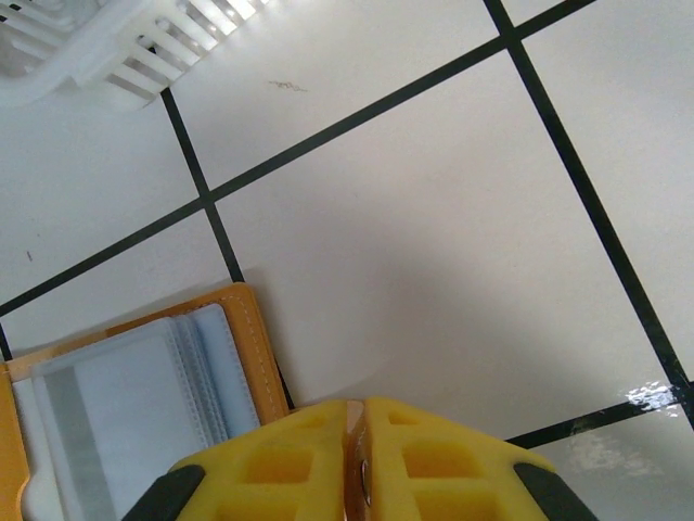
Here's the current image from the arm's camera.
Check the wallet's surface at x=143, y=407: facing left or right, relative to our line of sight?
Left

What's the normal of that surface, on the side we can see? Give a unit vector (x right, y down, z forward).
[-0.26, -0.01, -0.97]

